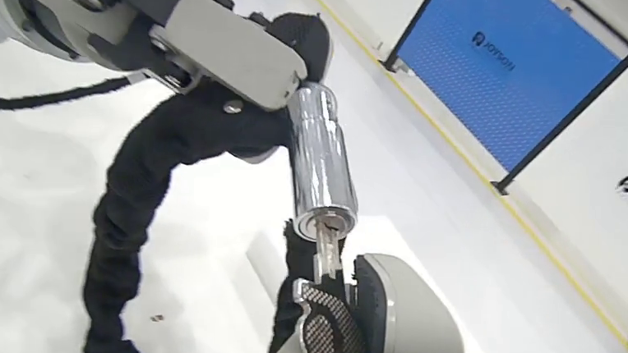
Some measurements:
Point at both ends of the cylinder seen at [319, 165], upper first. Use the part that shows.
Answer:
[307, 83] and [330, 241]
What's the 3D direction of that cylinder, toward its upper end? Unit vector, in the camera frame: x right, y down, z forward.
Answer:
x=-0.12, y=-0.90, z=0.41
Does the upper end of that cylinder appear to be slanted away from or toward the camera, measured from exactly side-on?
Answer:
away
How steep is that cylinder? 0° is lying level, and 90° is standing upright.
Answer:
22°
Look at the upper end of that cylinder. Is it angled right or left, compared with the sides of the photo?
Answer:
left
